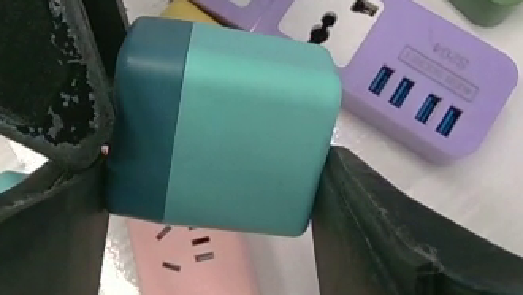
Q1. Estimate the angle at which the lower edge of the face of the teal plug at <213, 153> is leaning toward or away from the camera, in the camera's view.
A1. Away by 28°.

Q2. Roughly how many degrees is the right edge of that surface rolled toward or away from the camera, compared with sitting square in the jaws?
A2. Away by 1°.

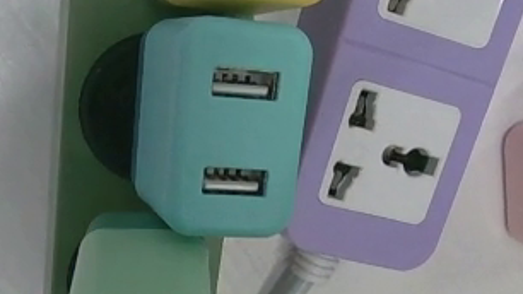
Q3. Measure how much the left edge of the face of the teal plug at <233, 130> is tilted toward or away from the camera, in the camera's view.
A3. Toward by 16°.

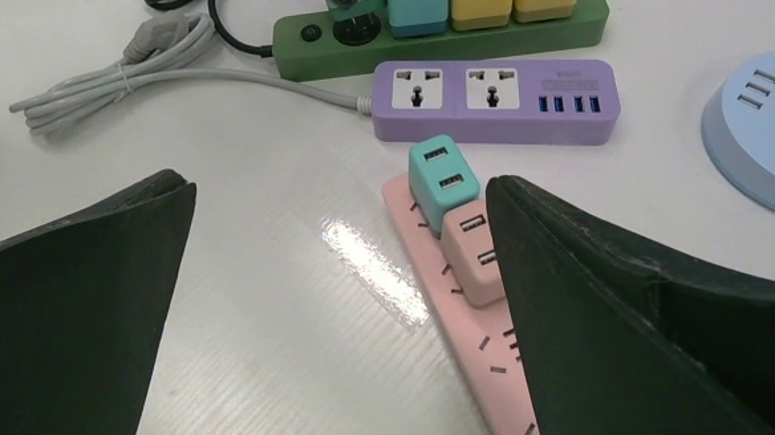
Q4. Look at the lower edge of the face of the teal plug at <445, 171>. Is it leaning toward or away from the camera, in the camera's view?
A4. Toward.

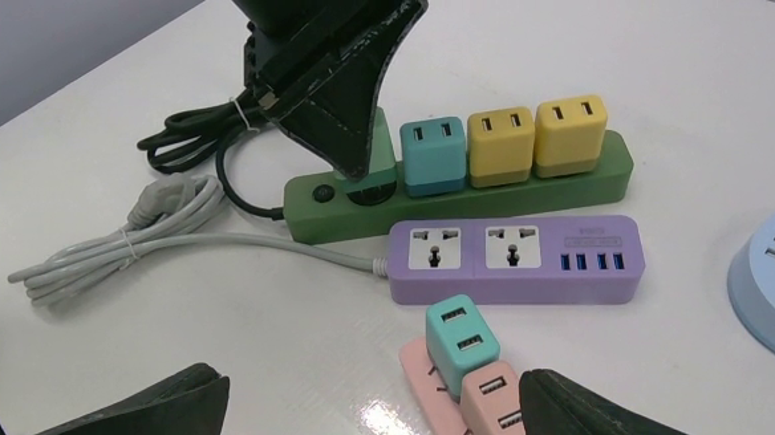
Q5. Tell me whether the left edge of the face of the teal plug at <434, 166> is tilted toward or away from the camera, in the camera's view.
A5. Toward.

